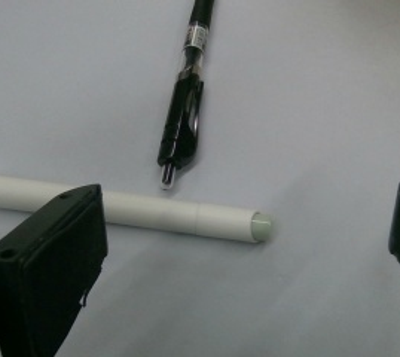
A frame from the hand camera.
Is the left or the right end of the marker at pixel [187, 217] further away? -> the left end
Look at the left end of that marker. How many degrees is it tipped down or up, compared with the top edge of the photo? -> up by 7 degrees
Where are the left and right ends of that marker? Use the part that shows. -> [99, 206] and [271, 228]
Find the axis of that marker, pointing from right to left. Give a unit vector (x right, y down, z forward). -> (-0.98, -0.12, 0.13)
